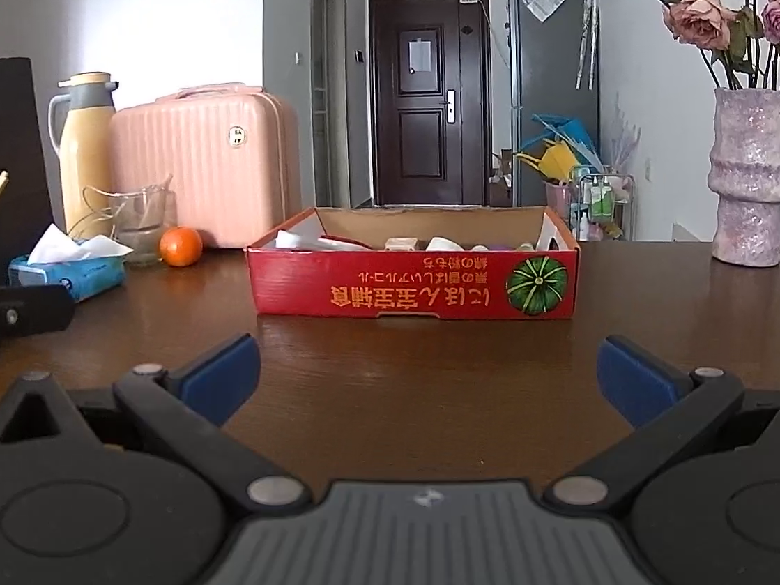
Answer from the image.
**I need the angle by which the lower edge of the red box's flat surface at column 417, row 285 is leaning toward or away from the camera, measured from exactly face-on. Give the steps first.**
Normal (right, down, forward): x=-0.15, y=0.40, z=-0.90
Result: 23 degrees away

